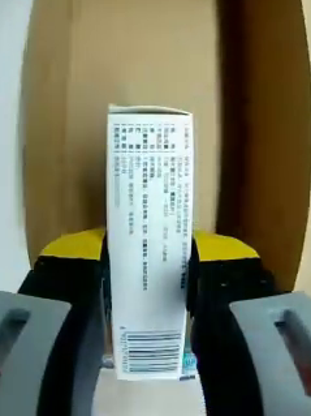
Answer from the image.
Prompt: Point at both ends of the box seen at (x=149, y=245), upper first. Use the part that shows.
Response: (x=151, y=106) and (x=144, y=379)

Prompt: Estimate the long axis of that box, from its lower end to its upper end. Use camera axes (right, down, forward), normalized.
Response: x=0.02, y=-0.97, z=-0.25

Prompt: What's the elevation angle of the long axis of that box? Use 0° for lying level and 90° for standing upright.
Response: 2 degrees

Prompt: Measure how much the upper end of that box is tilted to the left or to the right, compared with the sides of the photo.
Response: 1 degree to the right

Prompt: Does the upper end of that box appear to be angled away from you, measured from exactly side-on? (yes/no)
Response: no

